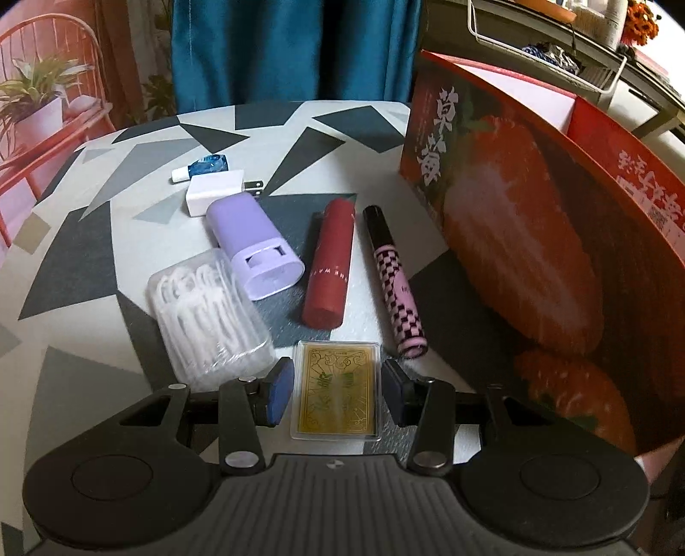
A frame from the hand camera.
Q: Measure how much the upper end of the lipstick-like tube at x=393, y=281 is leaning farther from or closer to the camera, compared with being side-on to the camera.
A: 40 deg farther.
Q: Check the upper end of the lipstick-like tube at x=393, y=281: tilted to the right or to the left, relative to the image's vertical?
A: Left.
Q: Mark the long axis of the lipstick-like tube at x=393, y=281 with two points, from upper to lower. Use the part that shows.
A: x=370, y=205 and x=414, y=357
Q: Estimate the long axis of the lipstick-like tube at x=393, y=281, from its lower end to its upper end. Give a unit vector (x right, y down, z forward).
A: [-0.13, -0.76, 0.64]
